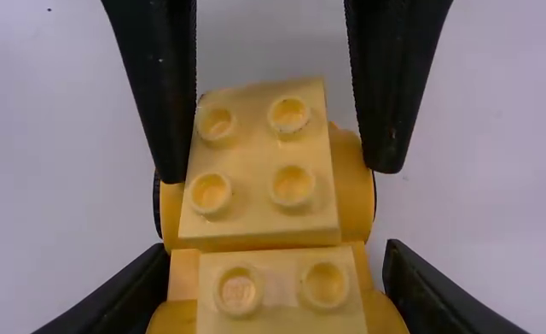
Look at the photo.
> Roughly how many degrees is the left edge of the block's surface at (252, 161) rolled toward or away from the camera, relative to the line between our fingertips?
away from the camera by 5°
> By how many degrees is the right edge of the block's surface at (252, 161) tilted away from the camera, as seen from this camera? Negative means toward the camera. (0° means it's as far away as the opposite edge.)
-10
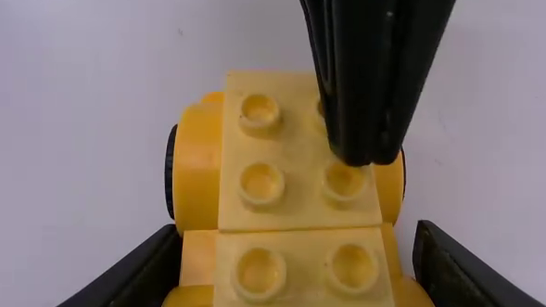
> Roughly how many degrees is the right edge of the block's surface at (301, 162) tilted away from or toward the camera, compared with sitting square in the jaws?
away from the camera by 3°
